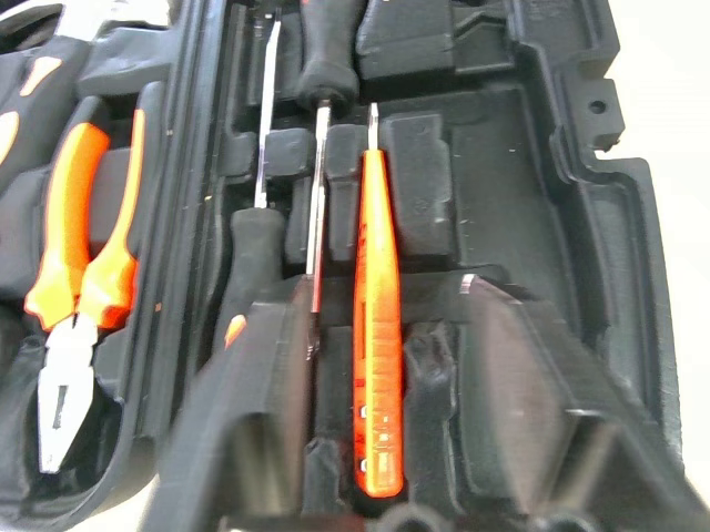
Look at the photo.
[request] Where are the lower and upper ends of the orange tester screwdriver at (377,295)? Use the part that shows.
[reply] (381,497) and (374,104)
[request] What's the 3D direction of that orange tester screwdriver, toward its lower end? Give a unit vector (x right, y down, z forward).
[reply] x=0.00, y=0.96, z=-0.29
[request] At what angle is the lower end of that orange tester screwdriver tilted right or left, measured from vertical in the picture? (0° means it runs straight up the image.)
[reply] right by 1 degree
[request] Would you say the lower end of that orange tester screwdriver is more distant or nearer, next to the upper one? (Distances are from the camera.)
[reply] nearer
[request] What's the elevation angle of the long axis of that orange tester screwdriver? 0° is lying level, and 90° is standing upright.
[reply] 2 degrees
